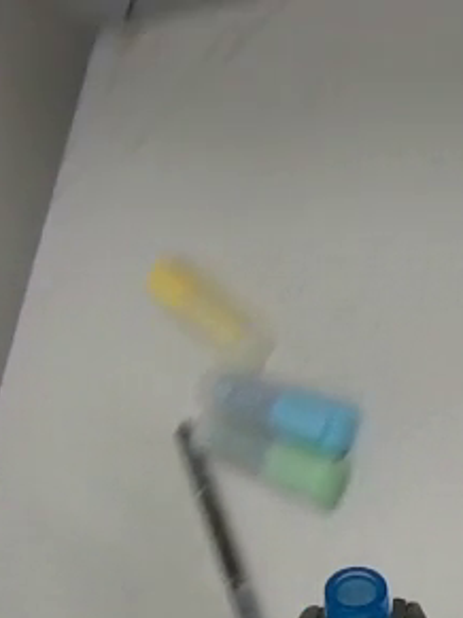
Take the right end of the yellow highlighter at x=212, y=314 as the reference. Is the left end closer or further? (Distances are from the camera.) further
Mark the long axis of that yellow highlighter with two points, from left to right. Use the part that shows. x=156, y=264 and x=265, y=362
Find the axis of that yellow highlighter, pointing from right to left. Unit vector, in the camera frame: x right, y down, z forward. (-0.48, -0.41, 0.78)
